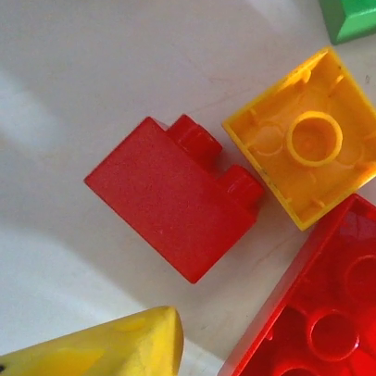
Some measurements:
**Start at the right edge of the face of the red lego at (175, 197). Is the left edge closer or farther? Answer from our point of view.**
Farther

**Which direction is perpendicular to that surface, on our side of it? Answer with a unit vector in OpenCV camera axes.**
x=-0.22, y=0.02, z=-0.98

